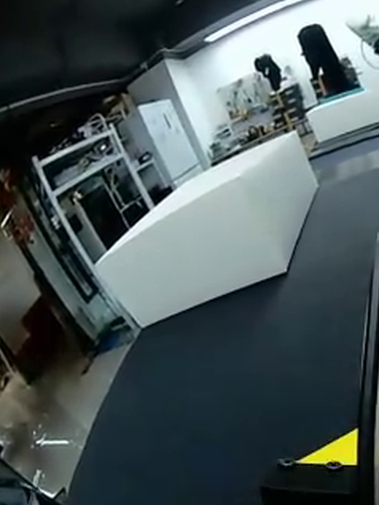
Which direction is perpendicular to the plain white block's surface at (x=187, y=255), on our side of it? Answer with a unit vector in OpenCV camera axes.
x=-0.41, y=0.46, z=-0.79
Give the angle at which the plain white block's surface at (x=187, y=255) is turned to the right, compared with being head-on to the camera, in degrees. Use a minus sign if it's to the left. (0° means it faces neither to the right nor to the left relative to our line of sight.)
-28
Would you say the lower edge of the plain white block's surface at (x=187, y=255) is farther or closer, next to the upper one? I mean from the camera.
Farther
